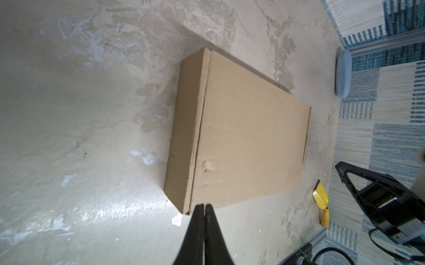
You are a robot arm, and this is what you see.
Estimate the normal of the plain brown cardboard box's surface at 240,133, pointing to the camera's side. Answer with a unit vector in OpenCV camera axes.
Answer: x=0.63, y=0.09, z=-0.77
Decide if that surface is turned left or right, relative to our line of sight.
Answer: right
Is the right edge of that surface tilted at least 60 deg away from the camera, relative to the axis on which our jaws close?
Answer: no
